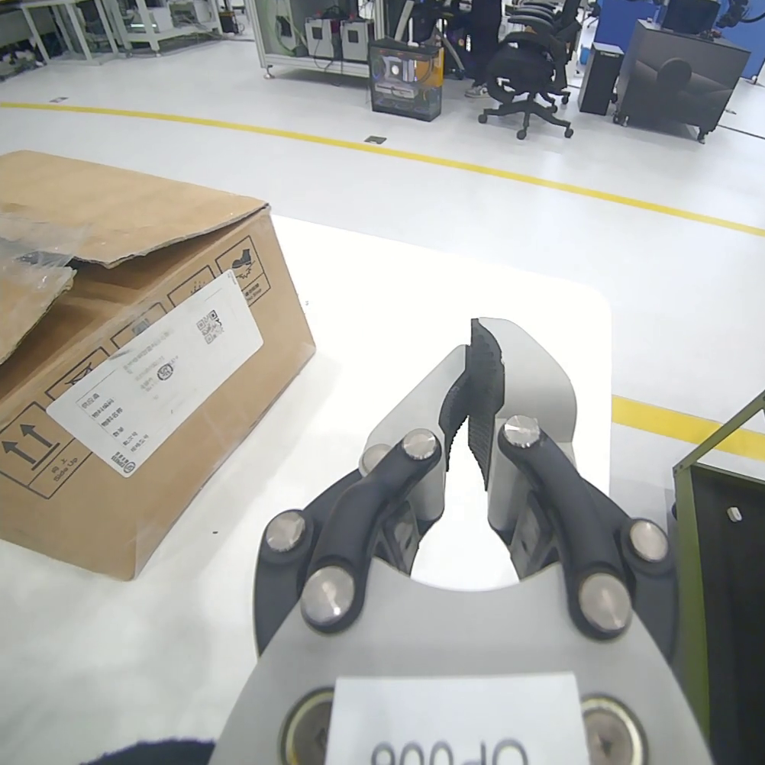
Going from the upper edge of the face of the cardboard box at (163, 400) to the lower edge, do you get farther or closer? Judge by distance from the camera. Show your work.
Normal (right, down, forward): [0.88, 0.32, -0.35]
Result: Farther
